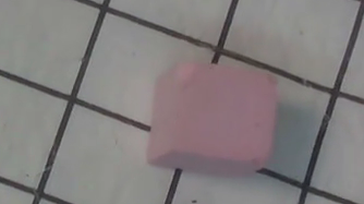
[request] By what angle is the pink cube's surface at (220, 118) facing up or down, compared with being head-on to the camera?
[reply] Up by 11°.
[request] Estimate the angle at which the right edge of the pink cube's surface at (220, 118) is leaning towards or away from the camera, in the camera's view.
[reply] Away by 18°.
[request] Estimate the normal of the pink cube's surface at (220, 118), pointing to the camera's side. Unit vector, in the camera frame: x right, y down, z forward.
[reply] [0.28, -0.20, -0.94]
